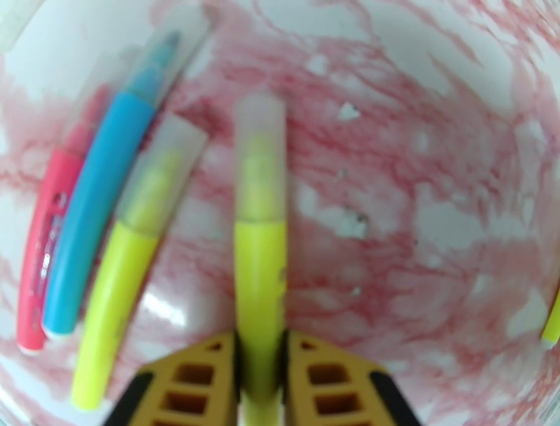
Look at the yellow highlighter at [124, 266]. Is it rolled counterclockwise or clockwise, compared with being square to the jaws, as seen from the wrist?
Clockwise

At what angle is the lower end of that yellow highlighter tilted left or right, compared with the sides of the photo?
20 degrees left

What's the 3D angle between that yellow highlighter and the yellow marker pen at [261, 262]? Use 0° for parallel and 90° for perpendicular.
26 degrees

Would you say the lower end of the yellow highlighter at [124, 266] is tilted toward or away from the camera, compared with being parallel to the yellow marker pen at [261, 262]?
Away

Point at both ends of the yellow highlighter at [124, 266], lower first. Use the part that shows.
[84, 410] and [189, 122]

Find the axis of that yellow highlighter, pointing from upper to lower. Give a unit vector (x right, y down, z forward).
[-0.44, 0.90, 0.00]

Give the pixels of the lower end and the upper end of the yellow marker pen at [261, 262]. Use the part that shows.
[259, 425] and [263, 92]

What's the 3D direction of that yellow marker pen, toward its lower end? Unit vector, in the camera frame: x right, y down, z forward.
[-0.01, 1.00, 0.00]

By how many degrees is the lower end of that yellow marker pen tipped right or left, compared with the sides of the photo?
1 degree left

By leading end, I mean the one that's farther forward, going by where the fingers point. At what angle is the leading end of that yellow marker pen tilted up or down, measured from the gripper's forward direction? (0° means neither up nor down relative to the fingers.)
61 degrees up

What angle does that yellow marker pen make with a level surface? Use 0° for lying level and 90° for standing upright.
4 degrees

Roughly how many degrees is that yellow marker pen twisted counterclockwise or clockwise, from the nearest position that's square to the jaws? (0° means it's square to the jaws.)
1 degree clockwise

